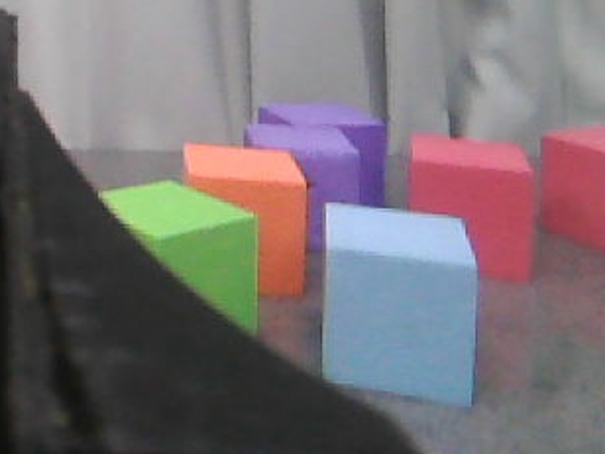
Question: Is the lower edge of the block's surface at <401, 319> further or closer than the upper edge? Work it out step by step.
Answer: Normal (right, down, forward): x=-0.09, y=0.31, z=-0.95
Result: further

